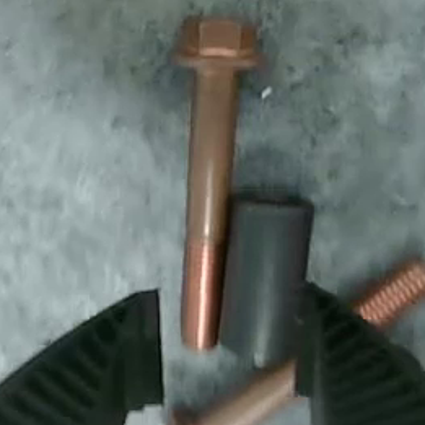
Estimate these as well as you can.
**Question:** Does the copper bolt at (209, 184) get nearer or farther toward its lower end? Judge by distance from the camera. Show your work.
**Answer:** Ends: lower (199, 348); upper (219, 19)
Axis, upper to lower (right, down, forward): x=-0.06, y=0.95, z=0.30
Result: farther

